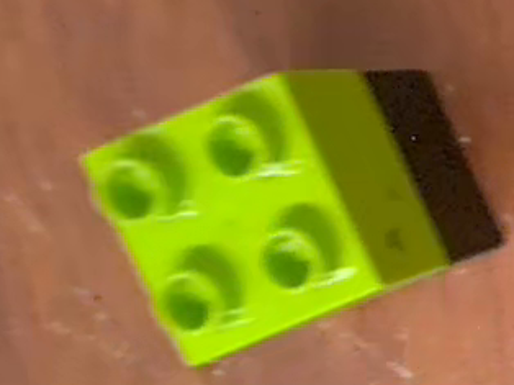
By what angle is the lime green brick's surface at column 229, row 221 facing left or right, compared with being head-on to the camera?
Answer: Left by 32 degrees
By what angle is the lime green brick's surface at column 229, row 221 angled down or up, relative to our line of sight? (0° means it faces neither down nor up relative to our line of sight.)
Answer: Down by 7 degrees
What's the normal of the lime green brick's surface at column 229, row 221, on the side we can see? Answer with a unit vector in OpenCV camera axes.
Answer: (-0.52, 0.09, -0.85)
